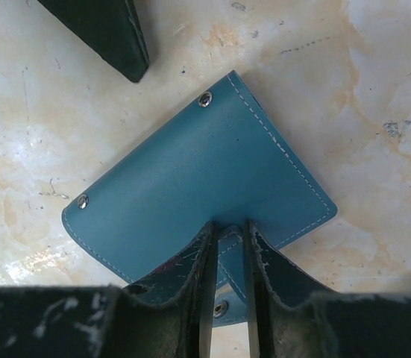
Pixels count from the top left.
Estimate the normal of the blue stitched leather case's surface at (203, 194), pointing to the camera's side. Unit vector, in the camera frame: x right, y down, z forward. [-0.07, 0.40, -0.91]
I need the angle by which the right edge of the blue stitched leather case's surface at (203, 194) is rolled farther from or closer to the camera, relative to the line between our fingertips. farther from the camera by 1°
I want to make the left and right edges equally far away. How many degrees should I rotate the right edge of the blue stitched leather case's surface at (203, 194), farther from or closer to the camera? turn it farther from the camera by 5°
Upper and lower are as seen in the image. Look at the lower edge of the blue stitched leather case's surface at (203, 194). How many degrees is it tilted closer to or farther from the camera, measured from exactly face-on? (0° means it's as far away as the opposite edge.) farther from the camera by 26°
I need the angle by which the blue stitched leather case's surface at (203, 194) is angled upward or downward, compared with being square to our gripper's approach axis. upward by 26°
